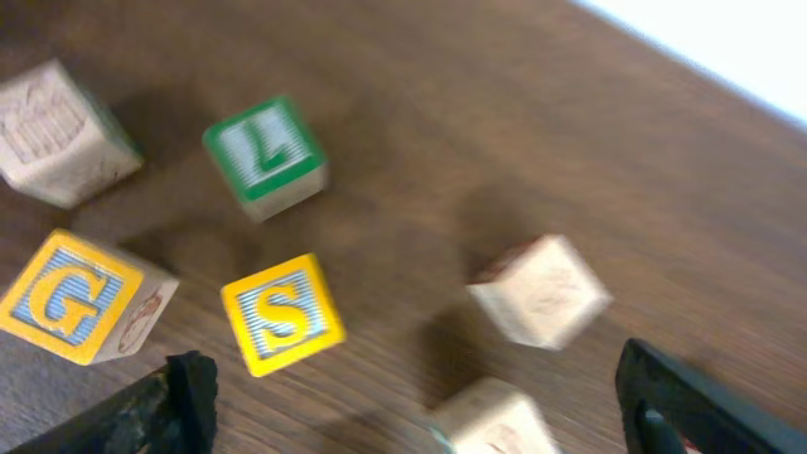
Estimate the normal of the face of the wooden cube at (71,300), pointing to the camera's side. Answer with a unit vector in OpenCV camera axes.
[0.18, -0.22, -0.96]
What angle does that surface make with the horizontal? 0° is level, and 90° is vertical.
1°.
